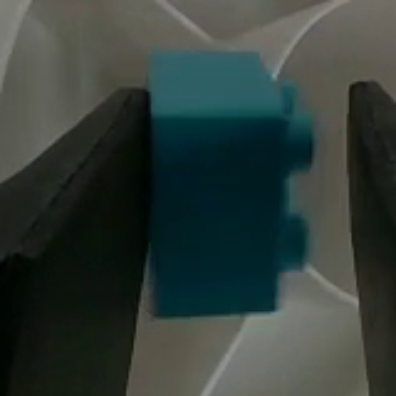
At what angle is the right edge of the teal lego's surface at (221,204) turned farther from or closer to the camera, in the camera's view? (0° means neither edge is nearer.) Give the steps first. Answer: Normal (right, down, forward): x=0.06, y=0.42, z=-0.90
Result: farther by 5 degrees
